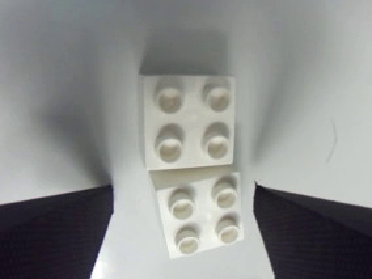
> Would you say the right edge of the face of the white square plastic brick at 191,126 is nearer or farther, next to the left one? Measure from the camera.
Farther.
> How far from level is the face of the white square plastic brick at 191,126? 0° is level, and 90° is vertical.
2°.
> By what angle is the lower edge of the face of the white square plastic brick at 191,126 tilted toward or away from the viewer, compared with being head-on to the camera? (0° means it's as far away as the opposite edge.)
Away by 11°.
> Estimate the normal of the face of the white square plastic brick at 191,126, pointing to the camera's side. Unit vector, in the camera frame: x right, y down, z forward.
x=0.21, y=0.23, z=-0.95
